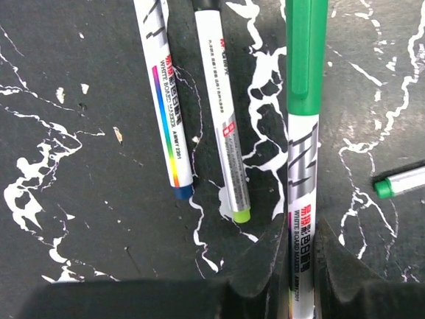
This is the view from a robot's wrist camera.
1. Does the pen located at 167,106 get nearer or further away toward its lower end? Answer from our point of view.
further away
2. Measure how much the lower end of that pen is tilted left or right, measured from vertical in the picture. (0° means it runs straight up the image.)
right by 11°
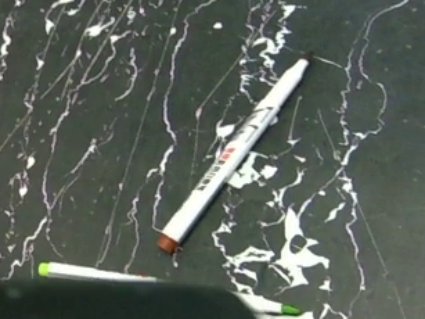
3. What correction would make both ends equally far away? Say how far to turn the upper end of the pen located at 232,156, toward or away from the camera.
turn it toward the camera by 14°
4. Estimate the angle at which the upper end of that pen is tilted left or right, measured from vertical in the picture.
right by 37°
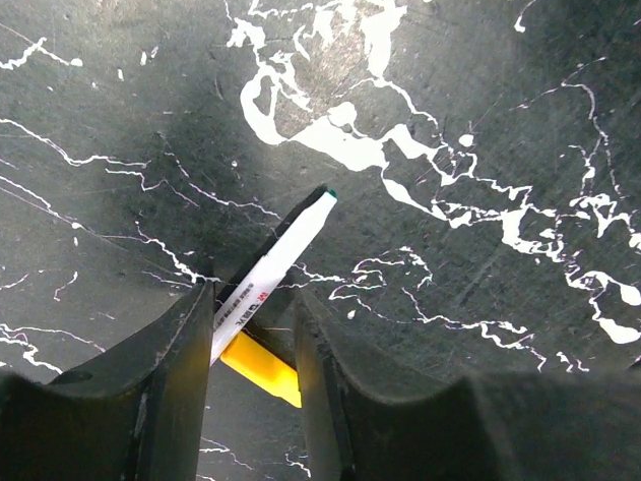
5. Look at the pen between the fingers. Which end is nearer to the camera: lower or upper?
upper
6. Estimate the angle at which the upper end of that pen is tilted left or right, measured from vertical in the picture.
right by 39°
